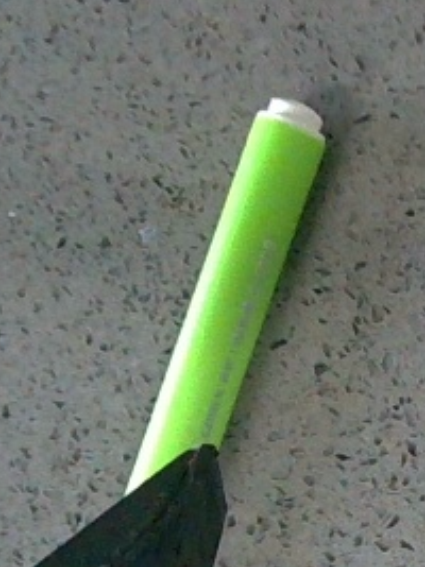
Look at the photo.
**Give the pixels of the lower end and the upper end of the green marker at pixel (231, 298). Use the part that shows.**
(162, 500) and (298, 103)

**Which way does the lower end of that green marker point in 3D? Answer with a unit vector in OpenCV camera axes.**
x=-0.32, y=0.95, z=0.03

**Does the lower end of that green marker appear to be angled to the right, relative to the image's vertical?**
No

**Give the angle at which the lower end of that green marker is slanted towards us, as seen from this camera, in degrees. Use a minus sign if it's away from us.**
-2

